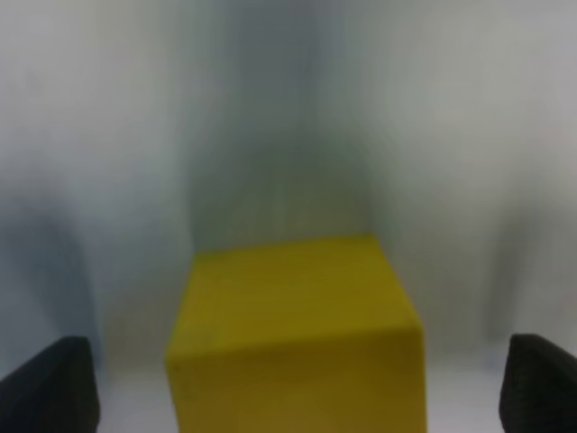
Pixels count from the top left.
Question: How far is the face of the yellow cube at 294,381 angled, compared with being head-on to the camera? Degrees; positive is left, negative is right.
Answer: -4

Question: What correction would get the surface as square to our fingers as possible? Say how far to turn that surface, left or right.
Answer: turn it 3 degrees left

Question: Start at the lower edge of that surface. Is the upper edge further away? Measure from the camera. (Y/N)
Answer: N

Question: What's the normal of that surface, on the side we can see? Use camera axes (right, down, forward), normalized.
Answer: (0.06, 0.26, -0.96)

